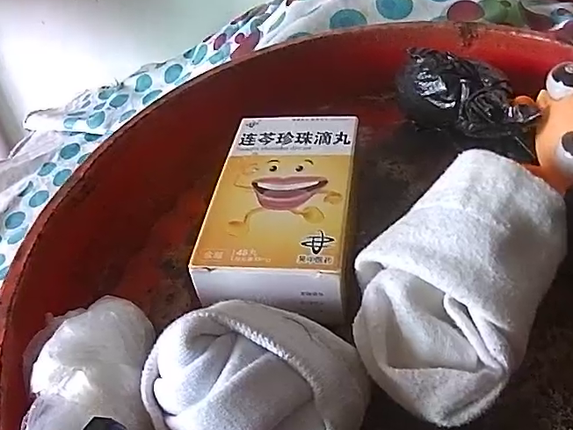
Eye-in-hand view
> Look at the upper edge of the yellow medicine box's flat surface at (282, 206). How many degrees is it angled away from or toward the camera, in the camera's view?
47 deg away
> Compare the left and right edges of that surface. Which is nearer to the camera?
Right
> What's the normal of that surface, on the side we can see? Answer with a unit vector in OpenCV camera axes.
[-0.13, -0.71, -0.69]
